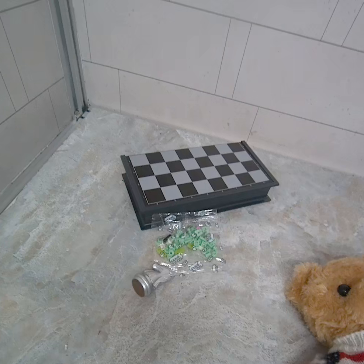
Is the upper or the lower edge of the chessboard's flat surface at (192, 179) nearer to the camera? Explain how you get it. Normal (right, down, forward): x=0.13, y=-0.75, z=-0.65
Result: the lower edge
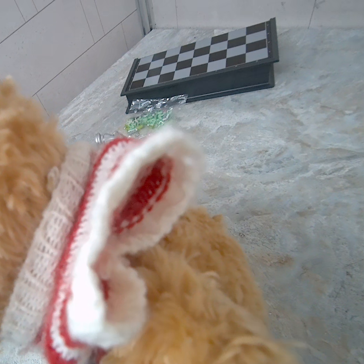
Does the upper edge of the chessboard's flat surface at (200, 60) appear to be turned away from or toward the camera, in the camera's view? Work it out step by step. Normal (right, down, forward): x=-0.12, y=-0.66, z=-0.74
Result: away from the camera
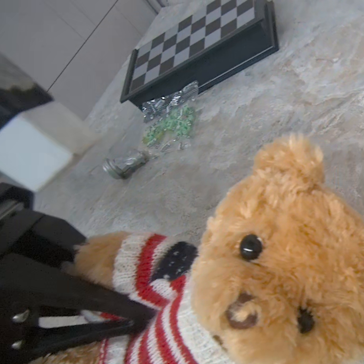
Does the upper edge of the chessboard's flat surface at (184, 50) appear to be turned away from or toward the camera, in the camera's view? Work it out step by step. Normal (right, down, forward): x=-0.70, y=-0.52, z=-0.49
Result: away from the camera
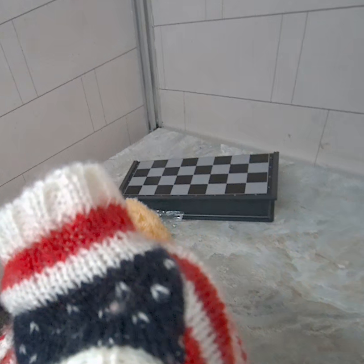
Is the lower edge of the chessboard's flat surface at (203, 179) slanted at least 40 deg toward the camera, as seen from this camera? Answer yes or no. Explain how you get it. Normal (right, down, forward): x=-0.09, y=-0.85, z=-0.53
Result: yes
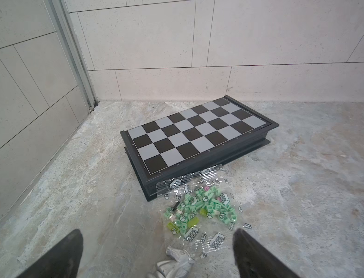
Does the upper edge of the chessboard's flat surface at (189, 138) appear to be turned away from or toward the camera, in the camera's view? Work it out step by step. Normal (right, down, forward): x=0.03, y=-0.76, z=-0.65
Result: away from the camera
